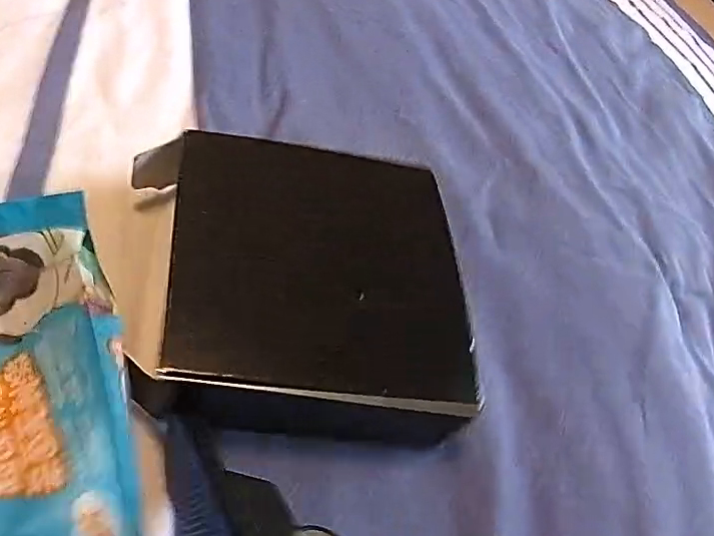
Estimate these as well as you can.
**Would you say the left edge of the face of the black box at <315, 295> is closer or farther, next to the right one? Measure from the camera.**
Closer.

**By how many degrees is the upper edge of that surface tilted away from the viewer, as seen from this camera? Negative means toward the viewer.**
37

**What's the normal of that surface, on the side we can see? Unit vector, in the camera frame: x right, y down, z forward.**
x=0.33, y=-0.61, z=-0.72

